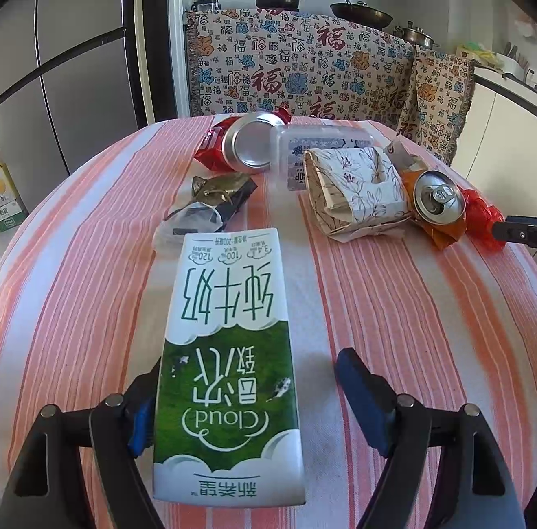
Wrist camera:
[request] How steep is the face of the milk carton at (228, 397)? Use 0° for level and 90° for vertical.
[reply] 5 deg
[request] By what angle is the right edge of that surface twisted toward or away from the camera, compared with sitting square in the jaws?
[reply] 4 deg toward
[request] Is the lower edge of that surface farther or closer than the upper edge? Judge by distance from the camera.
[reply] closer
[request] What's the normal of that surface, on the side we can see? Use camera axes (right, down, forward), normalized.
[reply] (-0.03, -0.70, -0.72)
